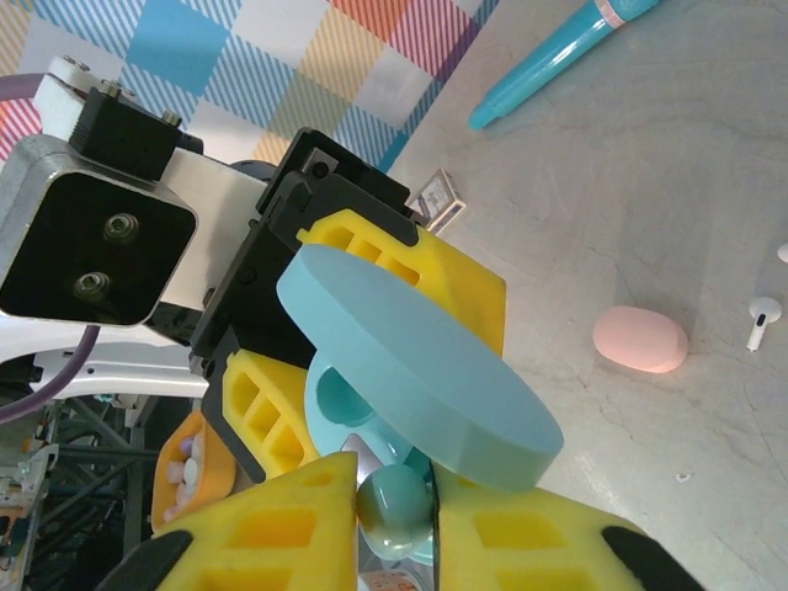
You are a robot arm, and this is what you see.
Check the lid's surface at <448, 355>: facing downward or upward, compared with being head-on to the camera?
Up.
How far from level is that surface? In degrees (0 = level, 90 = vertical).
90°.
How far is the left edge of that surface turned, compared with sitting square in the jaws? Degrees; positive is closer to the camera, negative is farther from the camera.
32
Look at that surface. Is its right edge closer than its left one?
Nope.
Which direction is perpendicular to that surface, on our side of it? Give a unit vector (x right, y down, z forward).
[0.52, -0.79, -0.34]
